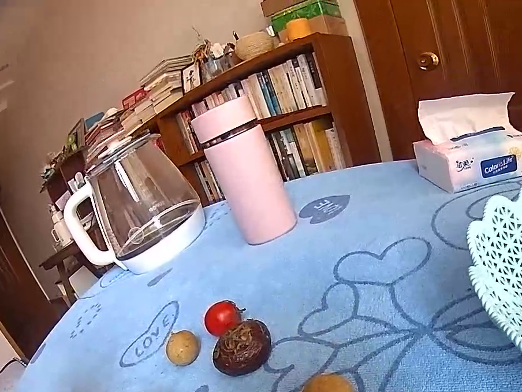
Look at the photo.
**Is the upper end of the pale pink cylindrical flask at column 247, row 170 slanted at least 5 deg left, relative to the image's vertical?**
yes

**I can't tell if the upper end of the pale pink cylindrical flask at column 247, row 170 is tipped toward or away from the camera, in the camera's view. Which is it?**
toward

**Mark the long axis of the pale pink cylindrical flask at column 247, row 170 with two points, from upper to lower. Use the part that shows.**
column 219, row 104 and column 276, row 237

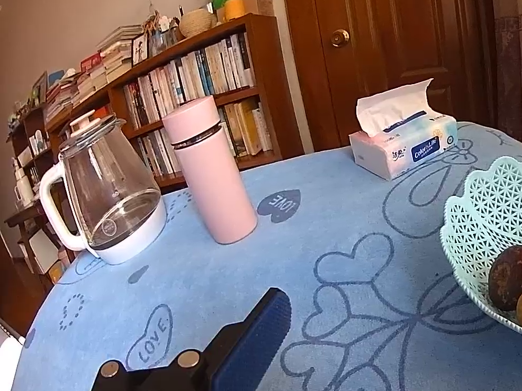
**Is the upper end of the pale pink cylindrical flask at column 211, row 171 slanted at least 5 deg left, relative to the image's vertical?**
yes

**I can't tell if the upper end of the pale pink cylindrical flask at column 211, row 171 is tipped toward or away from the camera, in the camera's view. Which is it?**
toward

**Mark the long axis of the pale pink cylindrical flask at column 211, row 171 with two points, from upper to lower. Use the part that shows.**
column 187, row 102 and column 241, row 238

